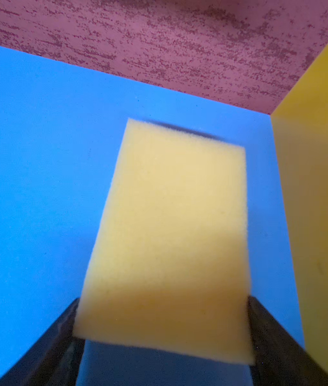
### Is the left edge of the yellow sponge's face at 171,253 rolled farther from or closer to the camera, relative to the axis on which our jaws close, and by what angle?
Closer to the camera by 9°

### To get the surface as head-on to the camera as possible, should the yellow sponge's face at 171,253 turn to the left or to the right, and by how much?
Turn it to the left by 12°

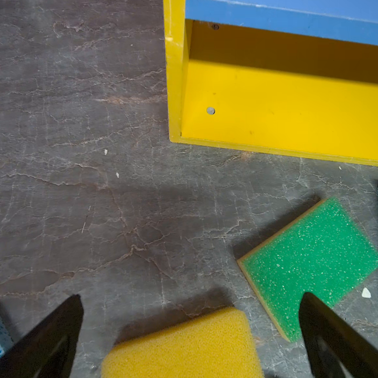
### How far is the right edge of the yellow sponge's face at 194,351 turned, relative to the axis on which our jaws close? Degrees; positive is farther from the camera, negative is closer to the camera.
4

